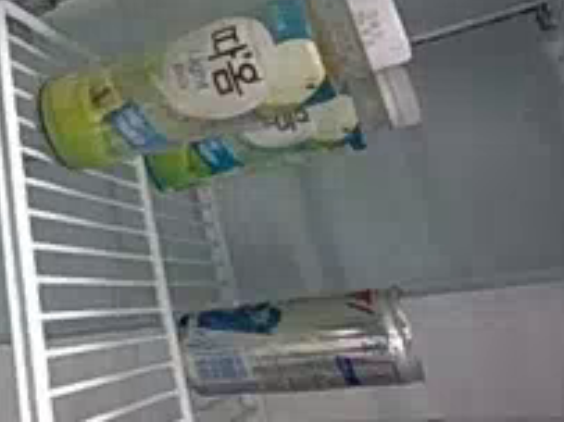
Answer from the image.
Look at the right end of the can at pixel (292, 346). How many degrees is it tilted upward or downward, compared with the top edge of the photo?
6° up.
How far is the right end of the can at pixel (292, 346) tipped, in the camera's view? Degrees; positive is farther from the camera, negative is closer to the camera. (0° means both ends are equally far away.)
-10
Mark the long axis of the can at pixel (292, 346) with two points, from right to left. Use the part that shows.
(412, 334) and (184, 357)
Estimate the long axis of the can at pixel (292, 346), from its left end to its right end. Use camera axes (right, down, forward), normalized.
(0.96, -0.25, -0.14)
